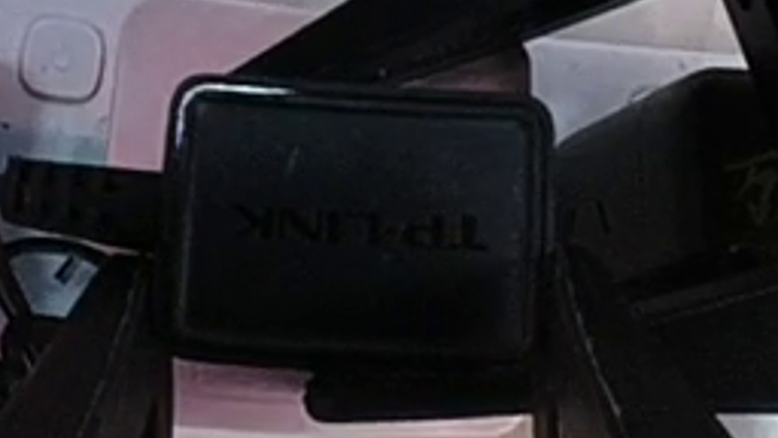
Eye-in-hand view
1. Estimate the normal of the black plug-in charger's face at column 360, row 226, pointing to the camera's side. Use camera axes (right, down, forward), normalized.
x=0.06, y=-0.01, z=-1.00
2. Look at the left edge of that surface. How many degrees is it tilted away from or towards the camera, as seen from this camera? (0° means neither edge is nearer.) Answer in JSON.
{"direction": "towards", "degrees": 2}
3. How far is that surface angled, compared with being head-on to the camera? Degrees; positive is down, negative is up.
0
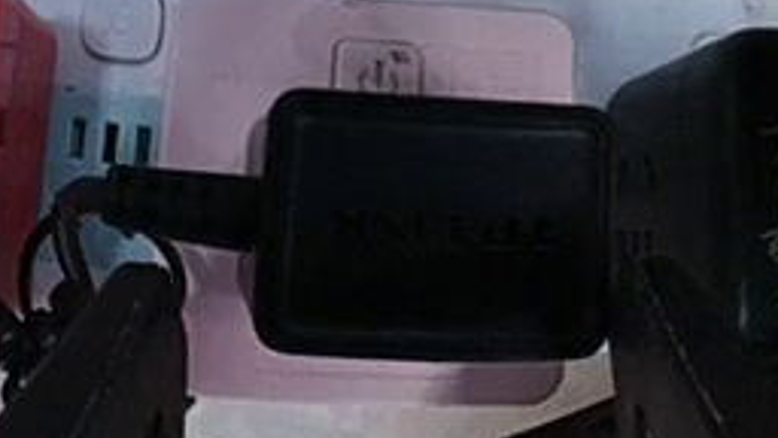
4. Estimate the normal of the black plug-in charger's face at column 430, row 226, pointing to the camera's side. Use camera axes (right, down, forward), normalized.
x=0.16, y=-0.02, z=-0.99
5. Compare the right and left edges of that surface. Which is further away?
Right.
